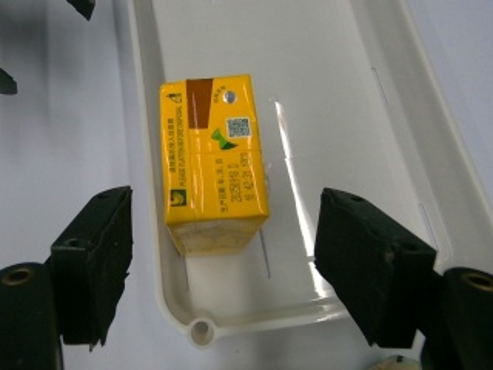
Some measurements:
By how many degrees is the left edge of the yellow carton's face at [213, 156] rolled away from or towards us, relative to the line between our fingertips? Away by 2°
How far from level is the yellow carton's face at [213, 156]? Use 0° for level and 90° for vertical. 1°
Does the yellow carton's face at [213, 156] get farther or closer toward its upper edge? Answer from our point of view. Farther
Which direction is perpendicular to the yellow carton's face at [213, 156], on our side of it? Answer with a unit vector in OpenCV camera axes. x=0.12, y=-0.32, z=-0.94
